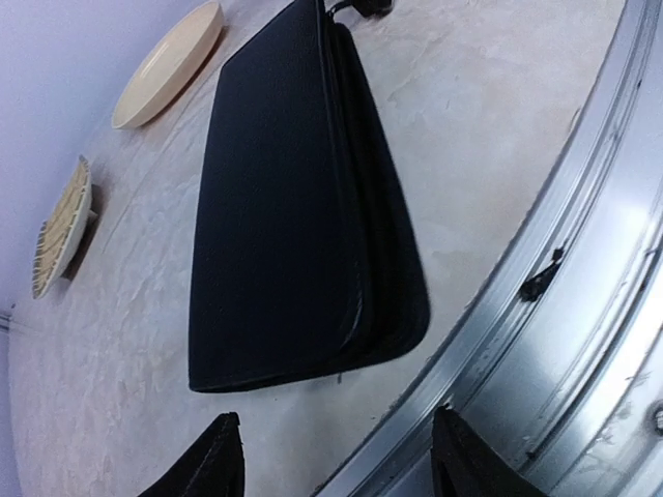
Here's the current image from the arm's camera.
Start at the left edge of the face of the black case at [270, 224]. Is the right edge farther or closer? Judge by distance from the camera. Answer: closer
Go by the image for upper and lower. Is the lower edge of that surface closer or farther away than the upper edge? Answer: closer
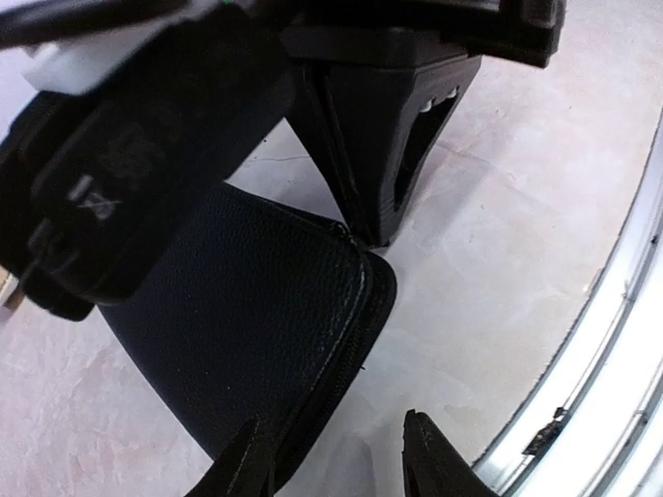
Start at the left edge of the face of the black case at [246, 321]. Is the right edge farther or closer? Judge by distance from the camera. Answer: closer
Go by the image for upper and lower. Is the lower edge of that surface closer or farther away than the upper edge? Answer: closer
